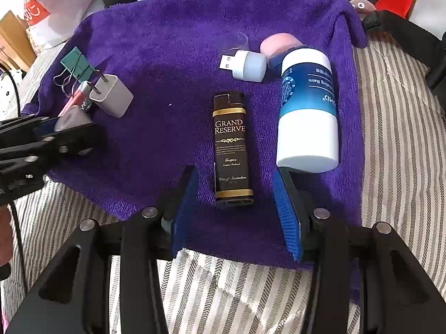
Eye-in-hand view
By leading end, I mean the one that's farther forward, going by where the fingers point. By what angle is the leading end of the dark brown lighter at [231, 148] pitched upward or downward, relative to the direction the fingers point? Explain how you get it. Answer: Ends: upper [229, 91]; lower [233, 206]
Axis, lower to upper (right, down, forward): [-0.02, -0.96, 0.27]
Fingers: [0.05, -0.47, 0.88]
Result: Up by 47 degrees.
